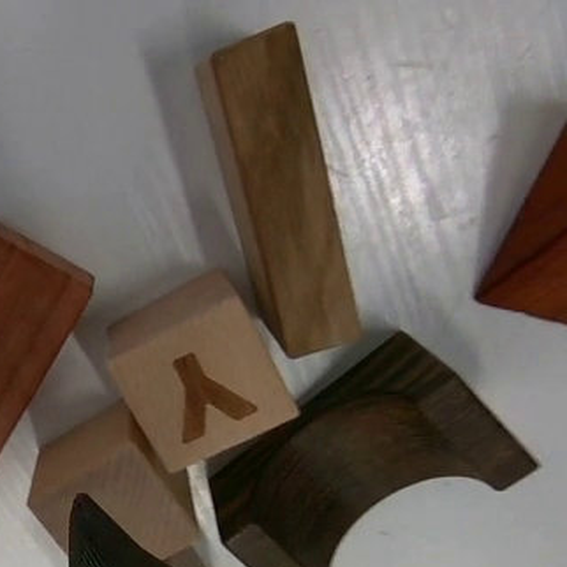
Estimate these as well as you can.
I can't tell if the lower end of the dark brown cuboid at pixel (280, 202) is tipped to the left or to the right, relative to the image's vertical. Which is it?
right

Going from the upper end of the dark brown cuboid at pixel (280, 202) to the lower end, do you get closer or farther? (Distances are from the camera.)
farther

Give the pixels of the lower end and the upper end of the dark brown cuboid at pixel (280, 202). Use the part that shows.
(316, 353) and (240, 40)

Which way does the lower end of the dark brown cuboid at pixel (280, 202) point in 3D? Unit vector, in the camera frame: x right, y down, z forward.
x=0.25, y=0.92, z=0.31

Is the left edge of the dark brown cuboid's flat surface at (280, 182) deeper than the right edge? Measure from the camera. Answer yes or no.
no

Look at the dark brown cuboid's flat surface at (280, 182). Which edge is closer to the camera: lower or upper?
upper

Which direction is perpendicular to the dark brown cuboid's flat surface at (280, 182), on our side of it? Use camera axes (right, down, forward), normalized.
x=0.18, y=0.27, z=-0.94

